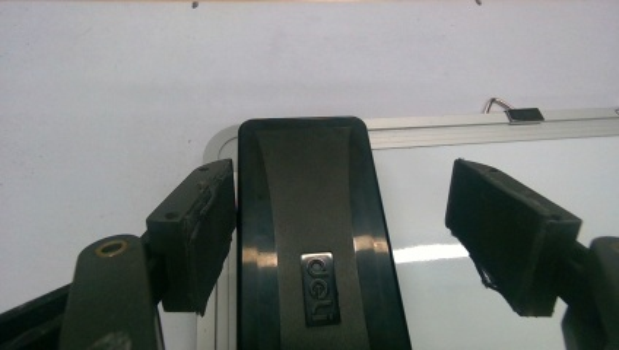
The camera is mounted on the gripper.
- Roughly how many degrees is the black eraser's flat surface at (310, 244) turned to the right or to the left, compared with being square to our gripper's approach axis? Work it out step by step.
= Normal (right, down, forward): (0.05, -0.45, -0.89)
Fingers: (0.00, -0.30, 0.95)
Result: to the right by 4 degrees
